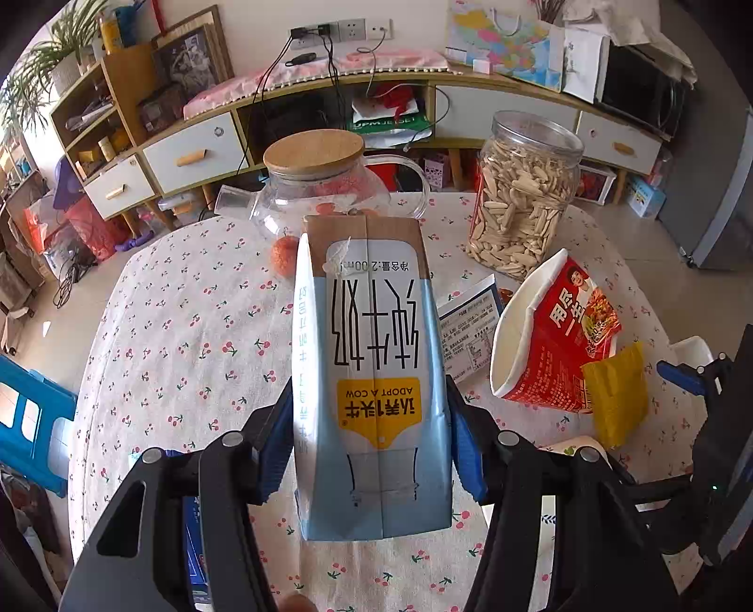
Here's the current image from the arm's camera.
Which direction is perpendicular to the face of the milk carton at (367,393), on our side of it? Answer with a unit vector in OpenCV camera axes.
(0.17, -0.34, -0.93)
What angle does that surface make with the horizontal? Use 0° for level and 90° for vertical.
21 degrees
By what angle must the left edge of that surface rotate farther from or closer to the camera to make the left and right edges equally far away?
turn it farther from the camera by 8 degrees
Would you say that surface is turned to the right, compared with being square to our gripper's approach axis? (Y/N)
Y
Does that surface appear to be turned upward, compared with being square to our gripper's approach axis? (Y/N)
Y
